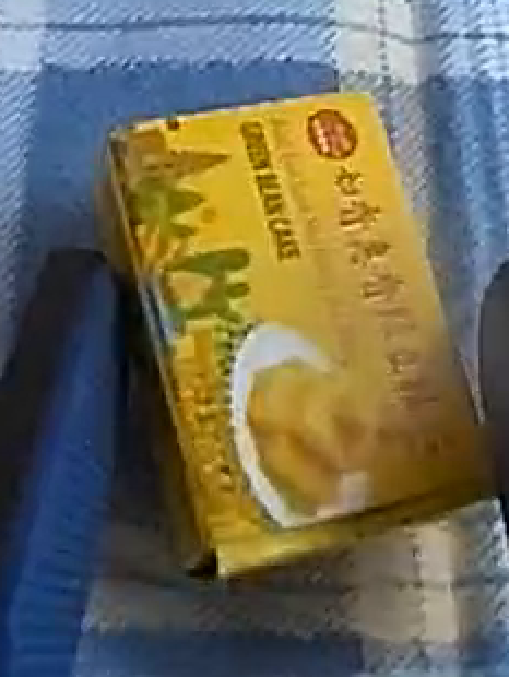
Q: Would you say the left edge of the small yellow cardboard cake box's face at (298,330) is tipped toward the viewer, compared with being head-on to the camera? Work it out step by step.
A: Normal (right, down, forward): (0.15, -0.29, -0.94)
Result: yes
